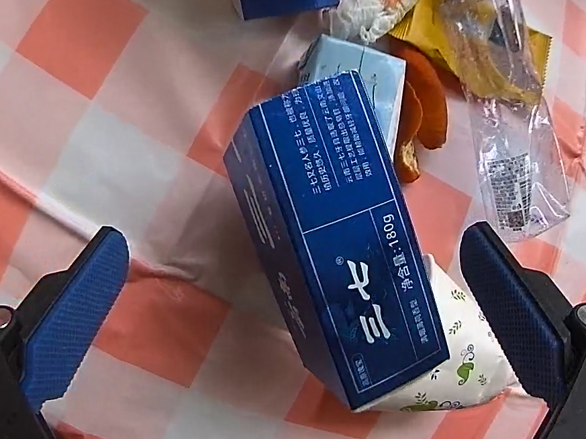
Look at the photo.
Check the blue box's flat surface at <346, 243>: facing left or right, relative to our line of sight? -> Right.
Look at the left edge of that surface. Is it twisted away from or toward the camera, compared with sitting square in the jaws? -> Toward the camera.
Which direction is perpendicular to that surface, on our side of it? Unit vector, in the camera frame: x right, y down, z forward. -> x=0.17, y=0.00, z=-0.98
